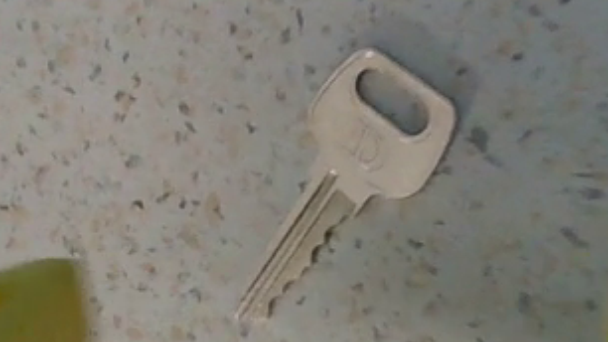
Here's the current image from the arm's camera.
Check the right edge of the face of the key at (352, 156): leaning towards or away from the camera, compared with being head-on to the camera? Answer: towards
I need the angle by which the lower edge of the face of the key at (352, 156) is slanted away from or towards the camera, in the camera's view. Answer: towards by 1°
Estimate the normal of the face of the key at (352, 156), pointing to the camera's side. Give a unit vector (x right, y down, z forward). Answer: (-0.41, 0.00, -0.91)
